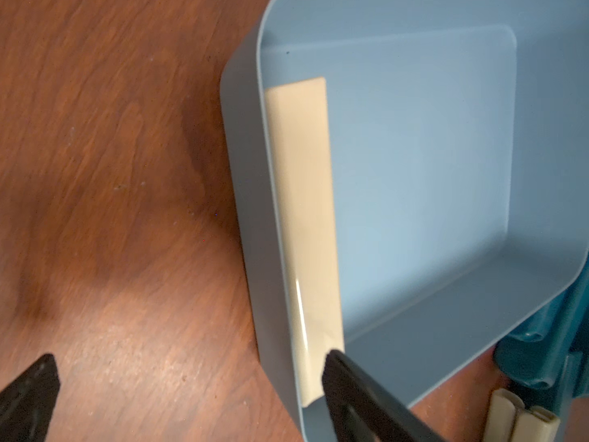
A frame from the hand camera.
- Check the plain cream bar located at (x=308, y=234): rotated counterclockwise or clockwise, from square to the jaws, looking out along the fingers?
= Counterclockwise
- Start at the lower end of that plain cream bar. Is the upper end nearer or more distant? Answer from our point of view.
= Nearer
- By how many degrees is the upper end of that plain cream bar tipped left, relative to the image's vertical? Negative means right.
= 4
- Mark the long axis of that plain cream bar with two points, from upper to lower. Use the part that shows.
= (x=296, y=82) and (x=321, y=409)
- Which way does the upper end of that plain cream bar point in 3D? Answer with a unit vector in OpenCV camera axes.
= [-0.07, -0.93, -0.37]
